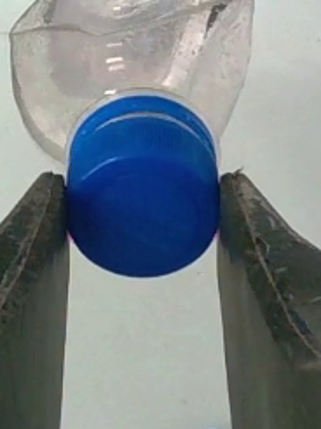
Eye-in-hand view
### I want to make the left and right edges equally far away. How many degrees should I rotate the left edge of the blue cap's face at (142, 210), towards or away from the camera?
0 deg

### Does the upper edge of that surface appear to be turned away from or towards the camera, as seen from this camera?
towards

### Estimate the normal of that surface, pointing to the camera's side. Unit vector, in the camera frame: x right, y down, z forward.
(0.02, 0.51, -0.86)

